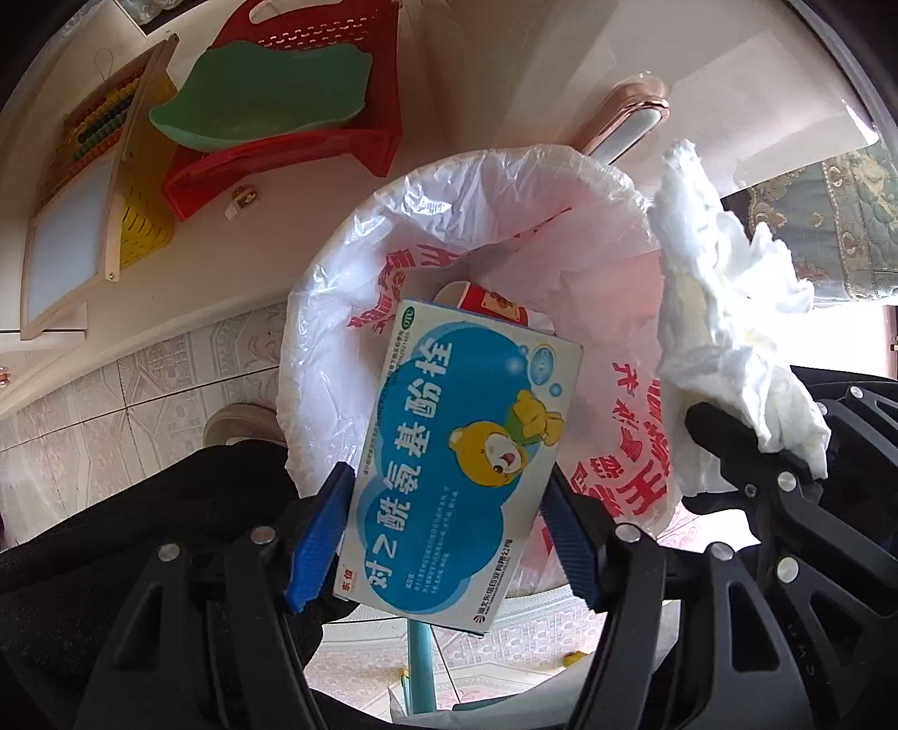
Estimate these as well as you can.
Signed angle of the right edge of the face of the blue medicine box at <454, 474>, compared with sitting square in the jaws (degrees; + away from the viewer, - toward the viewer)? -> -4
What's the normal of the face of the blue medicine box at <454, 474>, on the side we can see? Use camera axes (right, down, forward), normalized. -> x=-0.05, y=-0.06, z=-1.00
